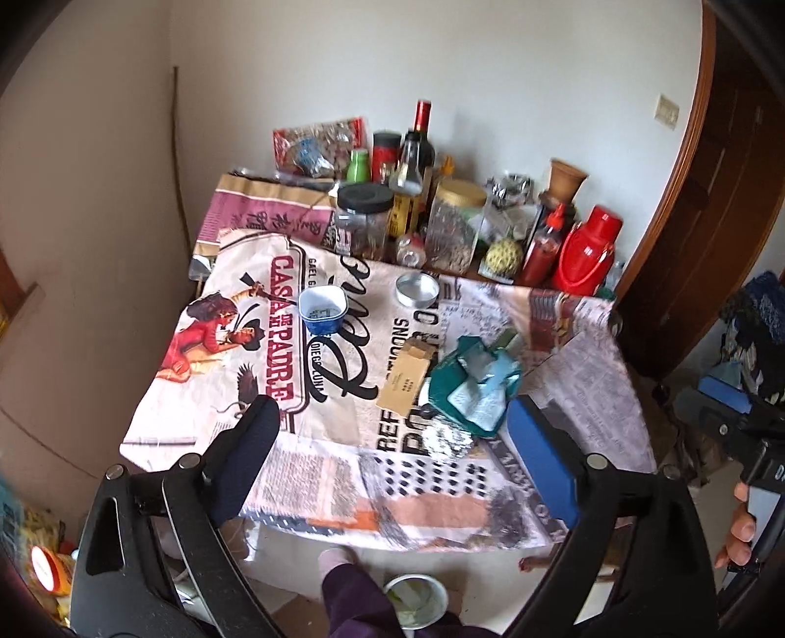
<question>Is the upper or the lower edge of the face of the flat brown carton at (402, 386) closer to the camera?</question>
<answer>lower</answer>
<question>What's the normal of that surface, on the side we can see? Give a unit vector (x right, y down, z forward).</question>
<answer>[0.02, -0.38, -0.92]</answer>
